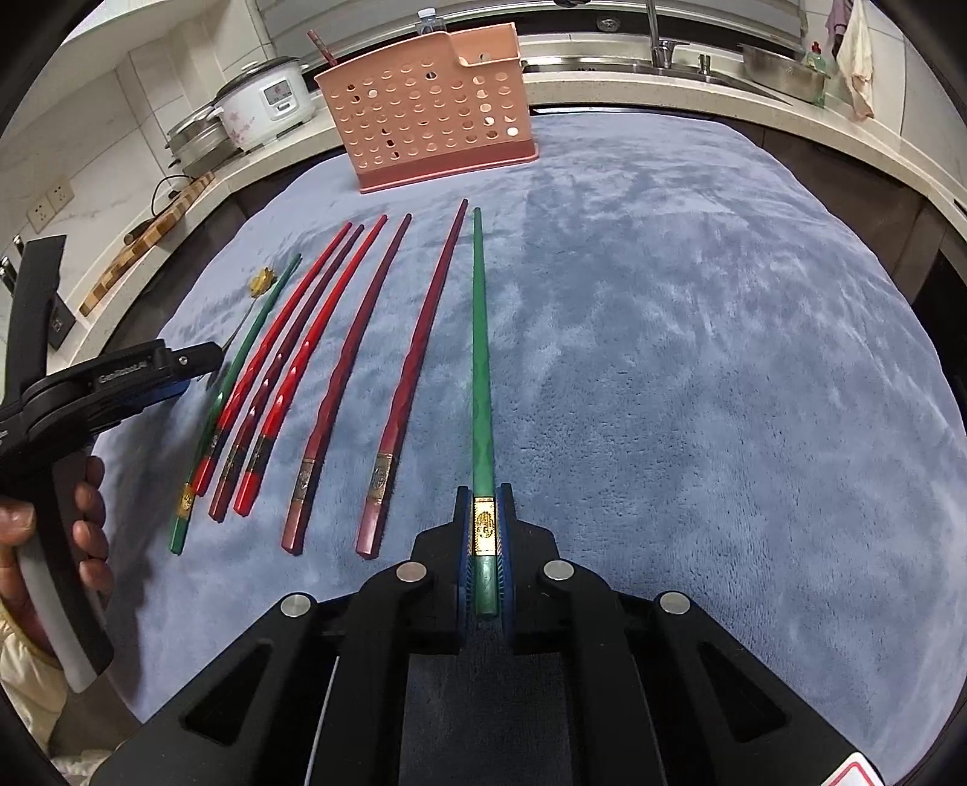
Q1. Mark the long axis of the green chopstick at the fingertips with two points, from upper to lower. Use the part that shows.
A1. (477, 207) and (486, 617)

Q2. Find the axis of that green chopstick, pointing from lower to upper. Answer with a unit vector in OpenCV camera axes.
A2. [-0.02, -0.77, 0.64]

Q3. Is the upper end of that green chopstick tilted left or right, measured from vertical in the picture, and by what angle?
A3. Left by 1 degree.

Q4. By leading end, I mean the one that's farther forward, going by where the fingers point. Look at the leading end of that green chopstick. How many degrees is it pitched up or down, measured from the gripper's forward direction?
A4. Up by 38 degrees.

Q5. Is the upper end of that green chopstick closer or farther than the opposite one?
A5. Farther.

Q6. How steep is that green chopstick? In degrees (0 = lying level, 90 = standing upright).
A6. 4 degrees.

